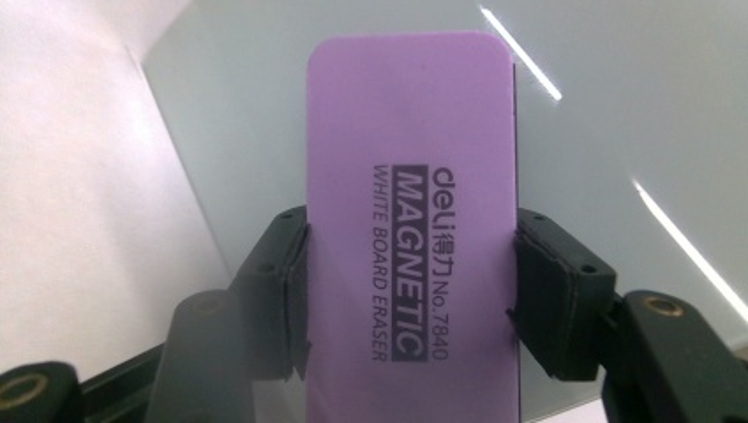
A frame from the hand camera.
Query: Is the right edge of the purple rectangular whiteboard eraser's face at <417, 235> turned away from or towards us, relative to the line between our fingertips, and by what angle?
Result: towards by 4 deg
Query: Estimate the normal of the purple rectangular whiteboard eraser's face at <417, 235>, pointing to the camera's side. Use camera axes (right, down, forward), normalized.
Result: (-0.06, -0.05, -1.00)
